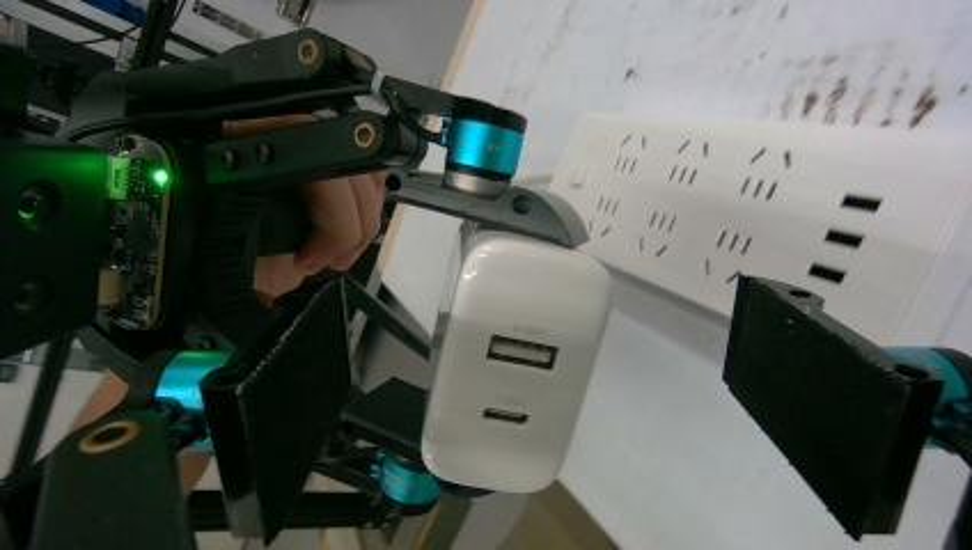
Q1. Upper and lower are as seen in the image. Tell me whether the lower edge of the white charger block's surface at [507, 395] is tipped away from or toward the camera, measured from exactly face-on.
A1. Away

